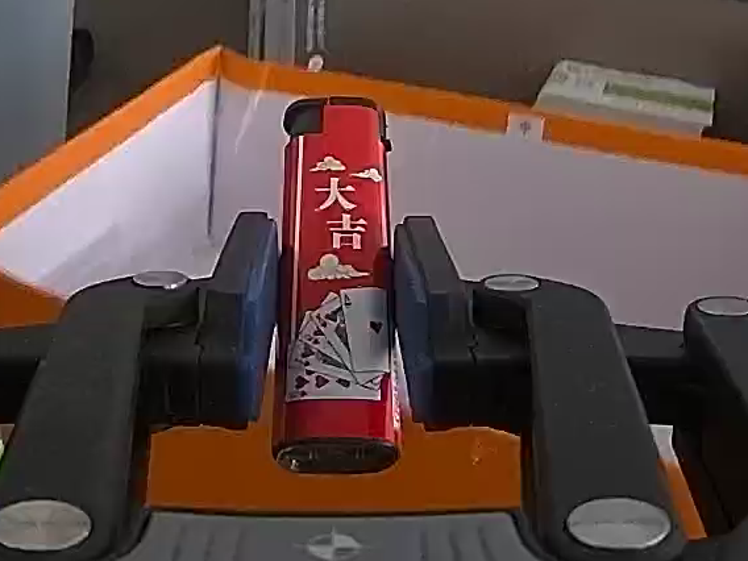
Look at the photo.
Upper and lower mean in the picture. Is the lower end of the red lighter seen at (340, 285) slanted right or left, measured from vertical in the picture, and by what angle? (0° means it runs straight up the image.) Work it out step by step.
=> Ends: lower (341, 472); upper (339, 96)
Result: 0 deg
